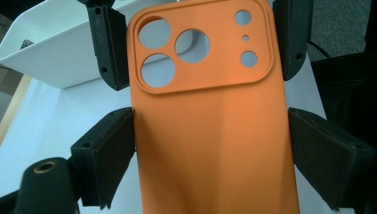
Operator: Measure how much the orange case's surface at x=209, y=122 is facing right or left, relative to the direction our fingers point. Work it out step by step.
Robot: Normal (right, down, forward): (-0.09, -0.05, -0.99)
Fingers: (0.00, -0.30, 0.95)
Result: left by 5 degrees
